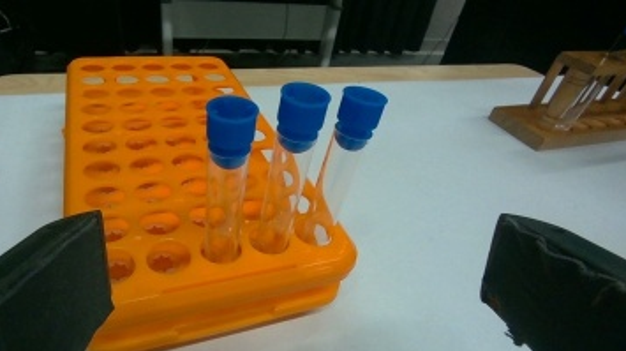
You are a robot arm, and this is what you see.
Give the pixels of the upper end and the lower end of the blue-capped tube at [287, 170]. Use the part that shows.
[307, 83] and [268, 253]
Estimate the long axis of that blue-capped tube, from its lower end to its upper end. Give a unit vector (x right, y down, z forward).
(0.22, -0.73, -0.65)
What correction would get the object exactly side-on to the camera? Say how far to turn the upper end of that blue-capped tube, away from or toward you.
turn it 43° away from me
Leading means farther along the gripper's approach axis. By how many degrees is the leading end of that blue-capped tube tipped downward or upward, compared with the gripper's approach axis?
60° downward
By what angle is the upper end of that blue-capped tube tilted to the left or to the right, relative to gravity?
1° to the right
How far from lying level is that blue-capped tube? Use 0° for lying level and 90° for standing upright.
83°
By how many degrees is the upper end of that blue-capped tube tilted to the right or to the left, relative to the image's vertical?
13° to the right
